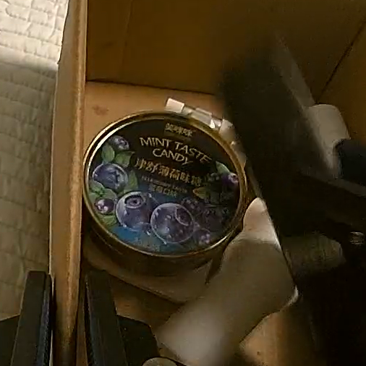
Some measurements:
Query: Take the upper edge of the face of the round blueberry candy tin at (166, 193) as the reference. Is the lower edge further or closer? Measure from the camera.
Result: closer
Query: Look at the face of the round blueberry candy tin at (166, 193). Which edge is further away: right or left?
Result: the right edge
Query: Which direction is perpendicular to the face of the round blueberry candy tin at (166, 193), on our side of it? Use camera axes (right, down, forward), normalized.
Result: [0.19, -0.50, -0.85]
